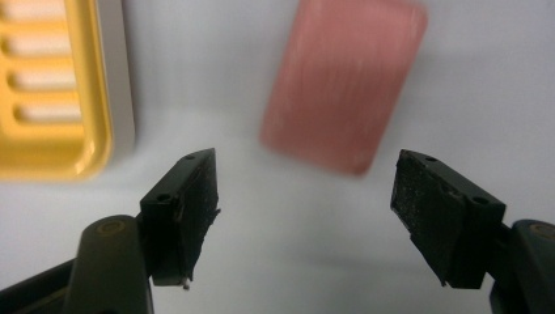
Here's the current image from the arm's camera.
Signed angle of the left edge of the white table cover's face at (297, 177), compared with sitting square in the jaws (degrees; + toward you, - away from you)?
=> -5
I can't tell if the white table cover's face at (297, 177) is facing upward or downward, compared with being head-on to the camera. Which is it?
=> down
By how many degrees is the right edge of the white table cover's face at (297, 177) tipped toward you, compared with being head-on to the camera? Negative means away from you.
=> 0
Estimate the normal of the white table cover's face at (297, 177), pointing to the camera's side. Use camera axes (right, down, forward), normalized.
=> x=-0.08, y=0.20, z=-0.98
